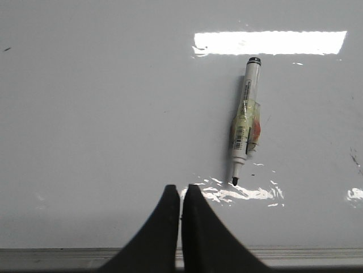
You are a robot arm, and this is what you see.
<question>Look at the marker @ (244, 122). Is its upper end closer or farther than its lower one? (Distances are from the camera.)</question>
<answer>Farther</answer>
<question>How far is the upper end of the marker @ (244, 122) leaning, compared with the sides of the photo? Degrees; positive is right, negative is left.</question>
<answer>9</answer>
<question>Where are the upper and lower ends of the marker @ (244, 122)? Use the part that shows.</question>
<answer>(254, 57) and (234, 185)</answer>
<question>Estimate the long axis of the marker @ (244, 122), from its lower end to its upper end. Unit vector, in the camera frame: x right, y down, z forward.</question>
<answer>[0.21, -0.94, 0.27]</answer>
